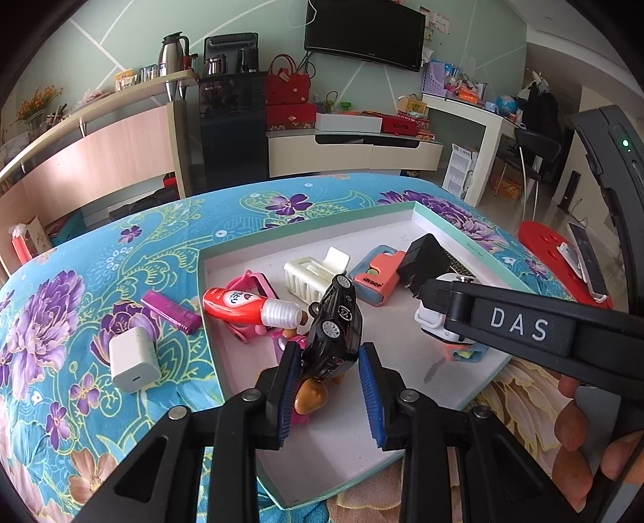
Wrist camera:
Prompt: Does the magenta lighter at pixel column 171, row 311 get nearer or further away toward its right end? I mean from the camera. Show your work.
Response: Ends: right column 199, row 328; left column 143, row 293
Axis, left to right (right, down, forward): (0.91, 0.26, -0.31)
Result: nearer

